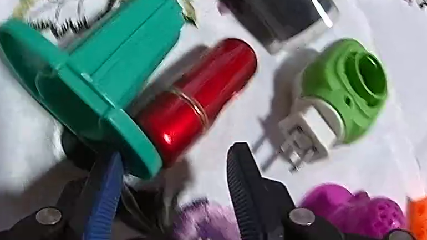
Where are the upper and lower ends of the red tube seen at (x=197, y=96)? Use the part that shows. (x=247, y=44) and (x=146, y=148)
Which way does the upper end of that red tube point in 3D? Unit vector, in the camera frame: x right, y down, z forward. [0.52, -0.61, 0.60]
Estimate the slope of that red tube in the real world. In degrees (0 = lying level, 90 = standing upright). 5 degrees.
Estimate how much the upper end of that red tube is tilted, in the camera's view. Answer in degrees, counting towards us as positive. -40
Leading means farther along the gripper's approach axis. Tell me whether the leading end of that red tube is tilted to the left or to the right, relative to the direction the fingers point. Right.
